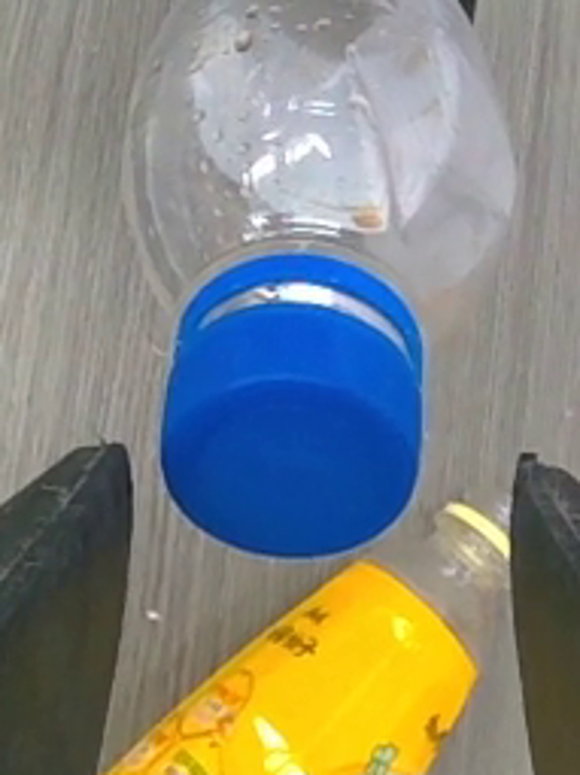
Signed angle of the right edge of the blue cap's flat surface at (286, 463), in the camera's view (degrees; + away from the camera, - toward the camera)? 3
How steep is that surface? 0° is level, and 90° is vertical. 42°.
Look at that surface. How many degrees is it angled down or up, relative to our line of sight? Down by 39°.
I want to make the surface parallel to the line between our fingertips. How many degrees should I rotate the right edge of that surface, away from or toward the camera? Turn it toward the camera by 4°.
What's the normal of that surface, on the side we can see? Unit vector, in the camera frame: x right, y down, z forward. x=0.04, y=0.58, z=-0.81
